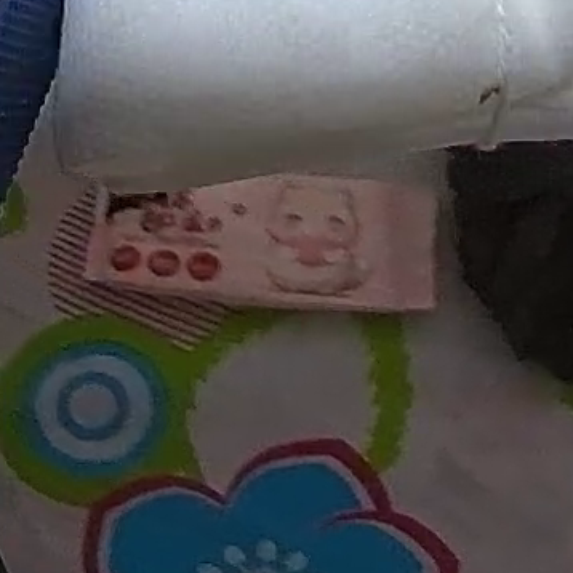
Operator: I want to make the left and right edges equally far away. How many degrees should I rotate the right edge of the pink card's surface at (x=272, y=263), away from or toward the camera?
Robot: turn it away from the camera by 3°
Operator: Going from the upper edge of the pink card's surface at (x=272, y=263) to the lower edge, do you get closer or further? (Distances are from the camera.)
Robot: closer
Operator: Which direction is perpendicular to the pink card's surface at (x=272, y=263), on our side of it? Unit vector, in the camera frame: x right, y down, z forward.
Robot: x=-0.04, y=-0.30, z=-0.95
